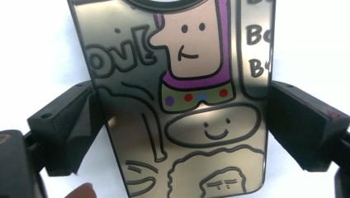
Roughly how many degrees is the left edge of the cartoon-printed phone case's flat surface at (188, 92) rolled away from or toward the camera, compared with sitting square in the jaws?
2° toward the camera.
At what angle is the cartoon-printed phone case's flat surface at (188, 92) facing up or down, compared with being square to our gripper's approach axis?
3° down.
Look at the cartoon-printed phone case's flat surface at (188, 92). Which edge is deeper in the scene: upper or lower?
The lower edge.
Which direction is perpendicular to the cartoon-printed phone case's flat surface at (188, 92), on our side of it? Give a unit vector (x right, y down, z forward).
(0.03, 0.35, -0.94)
